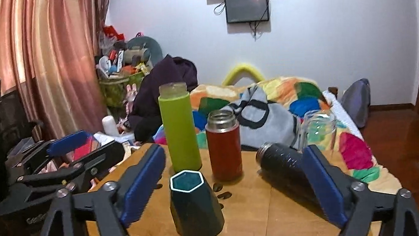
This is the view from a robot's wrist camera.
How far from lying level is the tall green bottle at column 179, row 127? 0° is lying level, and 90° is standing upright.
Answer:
87 degrees
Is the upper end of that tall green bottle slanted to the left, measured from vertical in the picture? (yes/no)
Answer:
yes
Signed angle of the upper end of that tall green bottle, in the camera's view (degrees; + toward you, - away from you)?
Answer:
23
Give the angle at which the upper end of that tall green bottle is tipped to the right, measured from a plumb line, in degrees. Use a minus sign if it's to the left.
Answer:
0
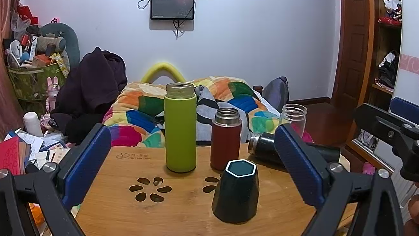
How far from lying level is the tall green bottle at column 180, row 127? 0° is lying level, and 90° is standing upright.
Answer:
87 degrees
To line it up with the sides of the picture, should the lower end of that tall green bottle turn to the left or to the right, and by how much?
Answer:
turn it 3 degrees left
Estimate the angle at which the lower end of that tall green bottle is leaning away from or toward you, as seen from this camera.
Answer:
26 degrees away
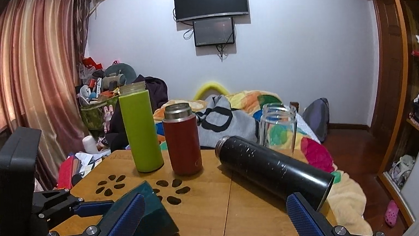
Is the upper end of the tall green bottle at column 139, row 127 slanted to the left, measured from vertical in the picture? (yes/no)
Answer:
yes
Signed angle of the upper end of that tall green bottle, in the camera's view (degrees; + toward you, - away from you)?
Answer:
15
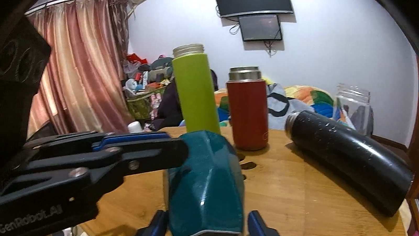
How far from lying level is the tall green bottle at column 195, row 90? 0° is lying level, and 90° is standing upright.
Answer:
88 degrees
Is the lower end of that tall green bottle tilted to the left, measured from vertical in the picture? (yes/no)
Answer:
no
